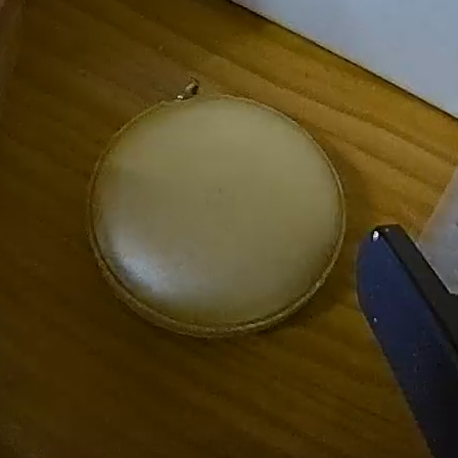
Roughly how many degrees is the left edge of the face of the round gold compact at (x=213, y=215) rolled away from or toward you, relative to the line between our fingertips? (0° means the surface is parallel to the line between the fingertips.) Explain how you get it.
Normal (right, down, forward): [0.12, -0.35, -0.93]
Line between the fingertips: [0.99, -0.01, 0.13]
Result: 0 deg
